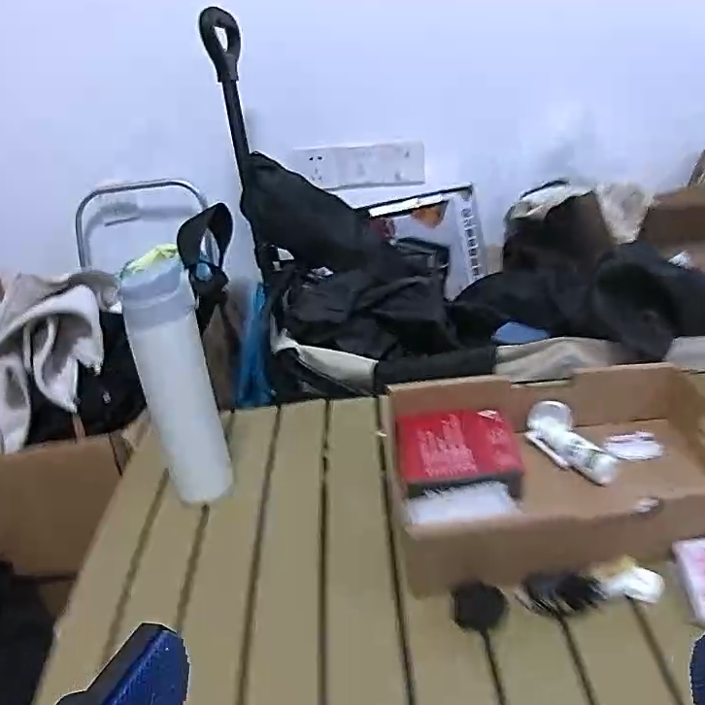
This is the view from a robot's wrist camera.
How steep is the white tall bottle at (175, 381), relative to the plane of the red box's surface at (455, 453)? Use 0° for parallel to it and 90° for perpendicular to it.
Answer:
88°
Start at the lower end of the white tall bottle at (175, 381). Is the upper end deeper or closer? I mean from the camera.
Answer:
closer
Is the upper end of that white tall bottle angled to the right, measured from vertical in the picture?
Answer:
no
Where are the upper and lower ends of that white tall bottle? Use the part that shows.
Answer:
(144, 261) and (213, 500)
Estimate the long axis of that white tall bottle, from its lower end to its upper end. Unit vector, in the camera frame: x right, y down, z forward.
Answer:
[-0.12, -0.90, -0.42]
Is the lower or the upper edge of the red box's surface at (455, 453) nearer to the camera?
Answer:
lower
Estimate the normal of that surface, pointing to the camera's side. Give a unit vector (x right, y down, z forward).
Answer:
[-0.11, -0.89, -0.44]
